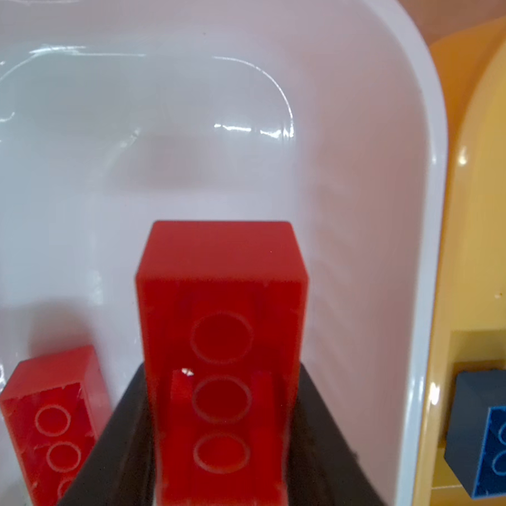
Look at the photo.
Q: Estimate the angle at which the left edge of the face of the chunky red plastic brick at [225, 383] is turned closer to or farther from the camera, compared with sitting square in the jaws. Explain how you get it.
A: Normal (right, down, forward): [0.04, 0.43, -0.90]
Line between the fingertips: [1.00, -0.02, 0.10]
Result: farther by 3°
